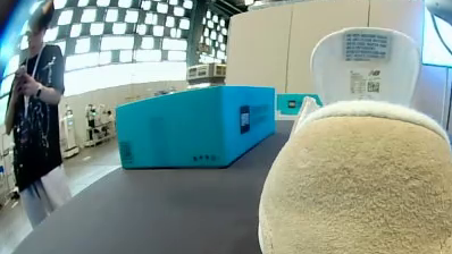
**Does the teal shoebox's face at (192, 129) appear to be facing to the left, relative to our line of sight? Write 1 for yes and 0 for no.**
1

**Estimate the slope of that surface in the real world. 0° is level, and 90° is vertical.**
89°.

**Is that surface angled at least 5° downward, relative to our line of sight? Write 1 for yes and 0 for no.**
1

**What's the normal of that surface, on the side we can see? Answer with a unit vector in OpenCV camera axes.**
x=-0.41, y=0.18, z=-0.89

